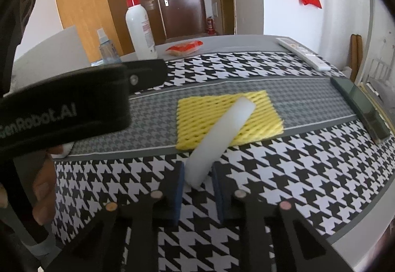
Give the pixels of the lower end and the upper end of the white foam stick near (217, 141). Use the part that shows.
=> (185, 181) and (248, 99)
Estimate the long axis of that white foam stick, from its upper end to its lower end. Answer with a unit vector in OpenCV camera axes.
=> (-0.61, 0.73, -0.30)
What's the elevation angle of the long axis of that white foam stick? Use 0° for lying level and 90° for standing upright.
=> 9°.
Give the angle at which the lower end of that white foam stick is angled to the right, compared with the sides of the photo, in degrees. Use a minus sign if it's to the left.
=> -37
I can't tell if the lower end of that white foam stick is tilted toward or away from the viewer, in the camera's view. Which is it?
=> Toward the viewer.
